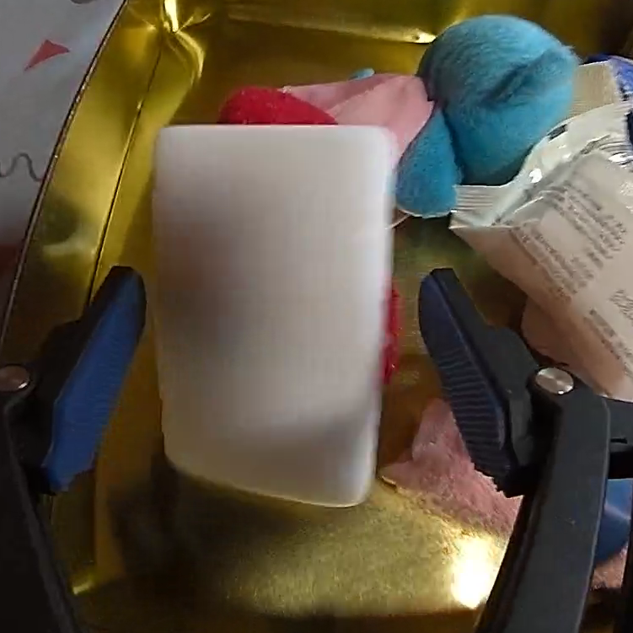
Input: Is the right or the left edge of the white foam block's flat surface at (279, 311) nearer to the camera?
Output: the right edge
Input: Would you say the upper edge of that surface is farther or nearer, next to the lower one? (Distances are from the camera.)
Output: nearer
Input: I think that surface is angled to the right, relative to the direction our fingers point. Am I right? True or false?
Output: false
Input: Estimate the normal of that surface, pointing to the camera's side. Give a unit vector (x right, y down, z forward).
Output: [-0.17, 0.30, -0.94]
